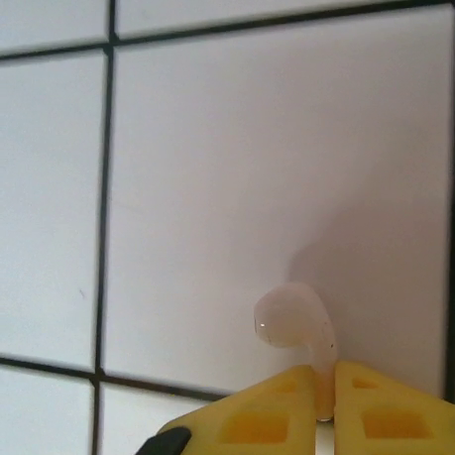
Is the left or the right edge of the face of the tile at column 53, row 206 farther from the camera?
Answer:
Left
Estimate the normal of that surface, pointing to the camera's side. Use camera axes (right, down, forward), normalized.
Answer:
[-0.49, -0.04, -0.87]
